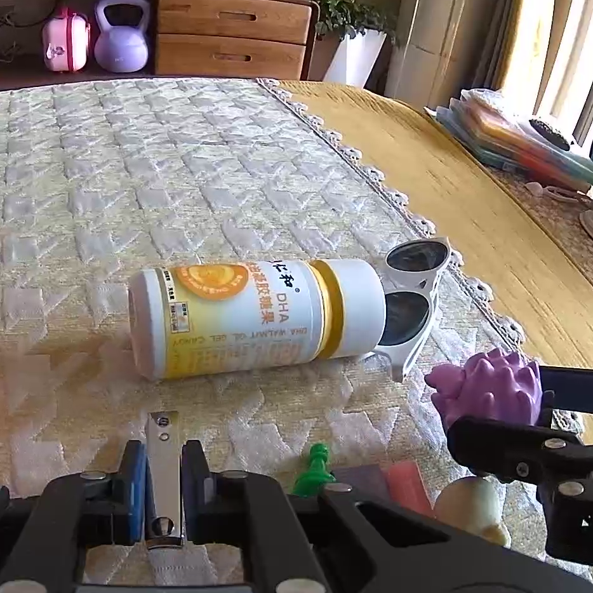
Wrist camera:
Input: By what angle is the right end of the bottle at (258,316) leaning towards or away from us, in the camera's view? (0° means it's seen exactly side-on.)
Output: 21° away from us
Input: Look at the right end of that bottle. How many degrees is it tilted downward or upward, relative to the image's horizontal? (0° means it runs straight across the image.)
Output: 5° upward
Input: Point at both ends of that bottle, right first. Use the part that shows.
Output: (385,304) and (130,329)
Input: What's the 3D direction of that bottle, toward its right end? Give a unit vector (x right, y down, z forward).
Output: (0.91, -0.08, 0.41)
